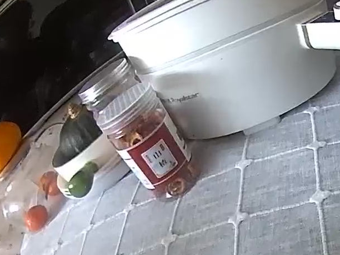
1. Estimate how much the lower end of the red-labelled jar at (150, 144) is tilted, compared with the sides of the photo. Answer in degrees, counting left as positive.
-32
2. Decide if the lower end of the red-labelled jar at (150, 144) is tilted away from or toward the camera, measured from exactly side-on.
Away
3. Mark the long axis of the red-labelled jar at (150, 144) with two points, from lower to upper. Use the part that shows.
(183, 194) and (120, 93)
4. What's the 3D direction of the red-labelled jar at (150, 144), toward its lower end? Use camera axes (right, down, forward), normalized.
(0.48, 0.80, 0.36)
